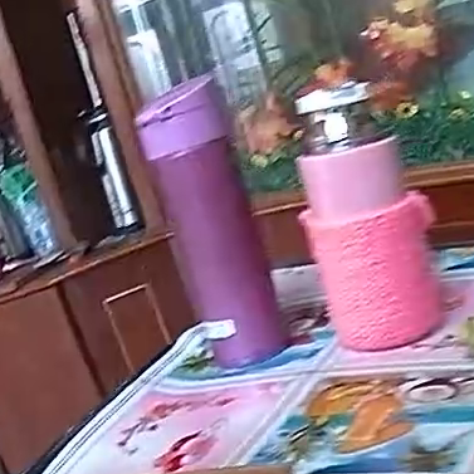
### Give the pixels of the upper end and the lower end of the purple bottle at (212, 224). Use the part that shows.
(170, 86) and (256, 362)

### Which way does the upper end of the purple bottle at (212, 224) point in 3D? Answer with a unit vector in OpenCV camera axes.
[-0.29, -0.94, -0.16]

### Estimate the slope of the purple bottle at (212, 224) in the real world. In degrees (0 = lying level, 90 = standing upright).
89 deg

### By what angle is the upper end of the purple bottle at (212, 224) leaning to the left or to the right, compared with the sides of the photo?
17 deg to the left

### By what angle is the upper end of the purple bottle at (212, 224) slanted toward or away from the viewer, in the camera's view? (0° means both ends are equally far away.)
8 deg toward the viewer

